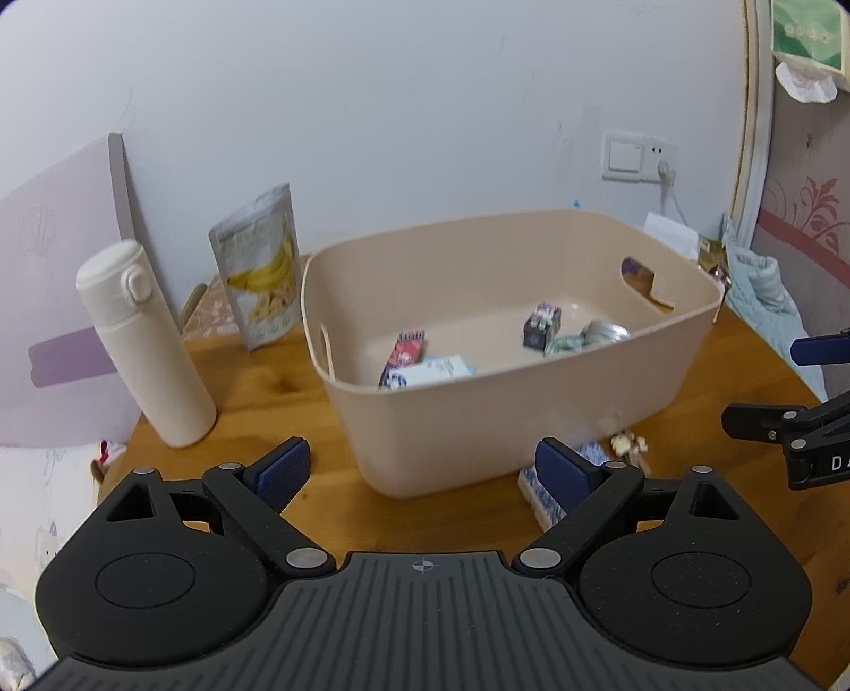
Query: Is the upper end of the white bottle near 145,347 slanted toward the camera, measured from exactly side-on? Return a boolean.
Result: true
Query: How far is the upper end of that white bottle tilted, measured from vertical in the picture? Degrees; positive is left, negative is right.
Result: 26
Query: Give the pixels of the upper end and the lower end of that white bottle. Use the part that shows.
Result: 103,249 and 198,440
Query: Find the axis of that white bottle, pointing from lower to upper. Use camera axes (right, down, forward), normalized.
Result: (-0.02, -0.78, -0.62)
